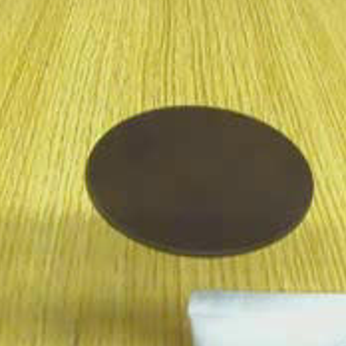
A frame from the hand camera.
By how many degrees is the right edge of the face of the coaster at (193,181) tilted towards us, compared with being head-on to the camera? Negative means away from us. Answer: -8
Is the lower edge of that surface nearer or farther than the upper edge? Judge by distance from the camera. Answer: Nearer
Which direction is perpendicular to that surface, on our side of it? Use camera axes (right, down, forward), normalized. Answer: [0.07, -0.71, -0.70]
